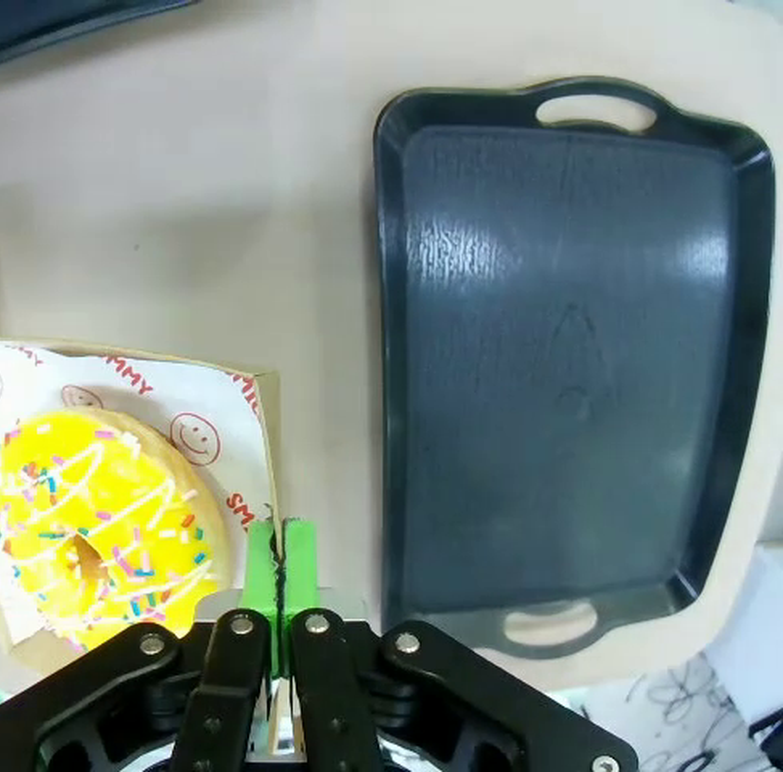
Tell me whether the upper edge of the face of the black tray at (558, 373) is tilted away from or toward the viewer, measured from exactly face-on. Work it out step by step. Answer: Normal (right, down, forward): (0.13, 0.33, -0.94)
Result: Toward the viewer.
